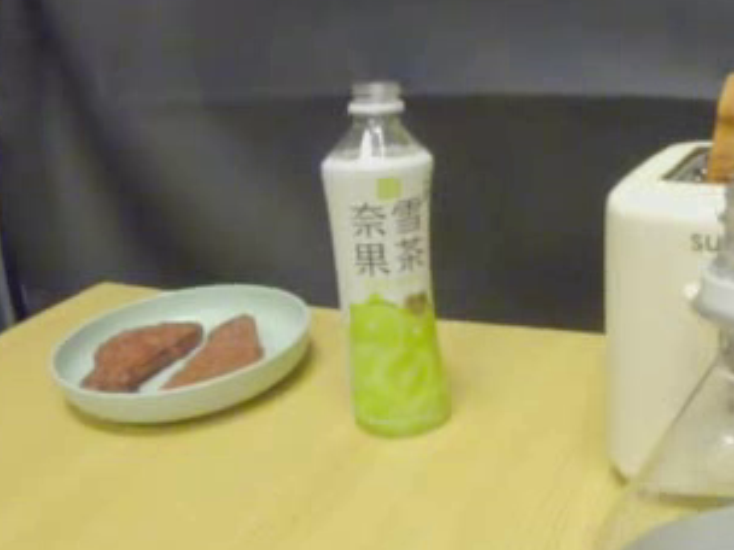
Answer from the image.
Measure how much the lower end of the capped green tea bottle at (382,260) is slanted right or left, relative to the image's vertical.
Right by 6°.

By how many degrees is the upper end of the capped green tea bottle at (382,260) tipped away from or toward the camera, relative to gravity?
Away by 5°.

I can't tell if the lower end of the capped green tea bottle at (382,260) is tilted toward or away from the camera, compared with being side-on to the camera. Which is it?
Away.

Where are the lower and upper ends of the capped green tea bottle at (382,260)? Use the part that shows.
(411,436) and (372,82)

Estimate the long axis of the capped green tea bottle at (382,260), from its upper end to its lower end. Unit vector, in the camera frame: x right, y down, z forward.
(0.12, 0.97, 0.23)

